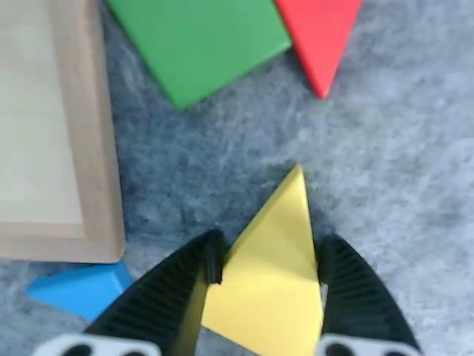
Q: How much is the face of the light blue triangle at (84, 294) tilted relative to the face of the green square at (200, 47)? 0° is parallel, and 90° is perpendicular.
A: 3 degrees
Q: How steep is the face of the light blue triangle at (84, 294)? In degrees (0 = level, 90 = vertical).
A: 3 degrees
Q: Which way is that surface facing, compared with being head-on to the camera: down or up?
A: down
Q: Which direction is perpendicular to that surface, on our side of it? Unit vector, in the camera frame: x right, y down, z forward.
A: (0.01, 0.39, -0.92)
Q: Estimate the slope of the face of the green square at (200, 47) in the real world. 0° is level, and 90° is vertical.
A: 1 degree
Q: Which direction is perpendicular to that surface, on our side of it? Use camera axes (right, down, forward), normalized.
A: (-0.02, 0.42, -0.91)
